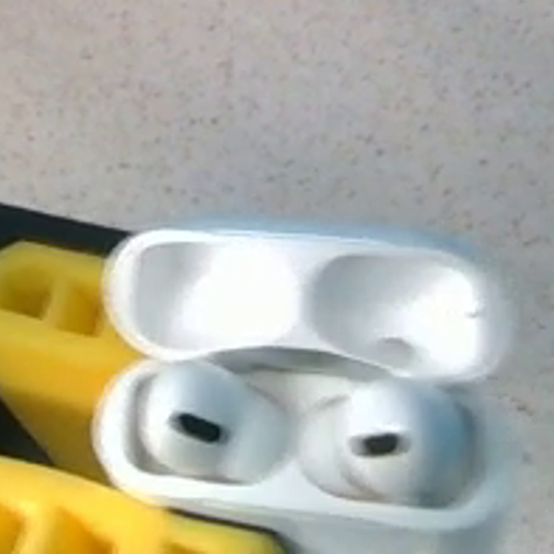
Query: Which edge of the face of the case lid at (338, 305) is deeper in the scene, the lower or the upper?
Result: the lower edge
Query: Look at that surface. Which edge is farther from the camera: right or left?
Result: the left edge
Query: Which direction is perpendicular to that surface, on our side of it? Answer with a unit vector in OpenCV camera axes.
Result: (-0.20, 0.30, -0.93)
